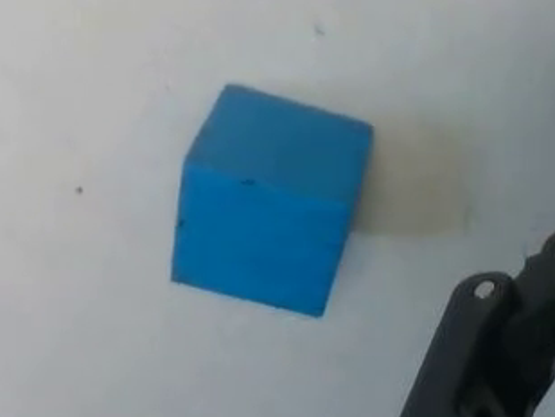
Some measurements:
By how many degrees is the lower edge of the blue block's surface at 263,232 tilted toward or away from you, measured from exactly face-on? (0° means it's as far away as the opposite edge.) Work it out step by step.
Normal (right, down, forward): [-0.23, 0.58, -0.78]
Result: Away from me by 38 degrees.
